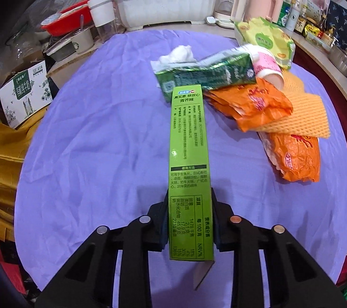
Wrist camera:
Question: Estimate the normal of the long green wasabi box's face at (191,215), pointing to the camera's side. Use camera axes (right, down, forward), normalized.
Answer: [-0.25, -0.38, -0.89]

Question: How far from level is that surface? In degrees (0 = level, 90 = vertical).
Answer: 12°

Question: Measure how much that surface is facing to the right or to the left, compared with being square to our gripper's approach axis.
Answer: 12° to the left

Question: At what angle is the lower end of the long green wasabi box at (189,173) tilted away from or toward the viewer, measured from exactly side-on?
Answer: 24° toward the viewer

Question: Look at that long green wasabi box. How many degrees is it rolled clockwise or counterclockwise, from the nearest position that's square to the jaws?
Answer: 2° counterclockwise

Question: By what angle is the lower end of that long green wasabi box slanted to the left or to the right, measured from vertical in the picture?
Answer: 2° to the right

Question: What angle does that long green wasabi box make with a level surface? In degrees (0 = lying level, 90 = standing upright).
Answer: 1°

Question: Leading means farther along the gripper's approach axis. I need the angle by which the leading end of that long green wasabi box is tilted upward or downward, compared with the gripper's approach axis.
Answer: 51° upward

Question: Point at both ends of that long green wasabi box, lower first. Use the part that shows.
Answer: (192,261) and (187,84)

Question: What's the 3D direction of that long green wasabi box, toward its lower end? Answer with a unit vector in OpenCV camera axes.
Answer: [-0.02, 0.92, -0.40]

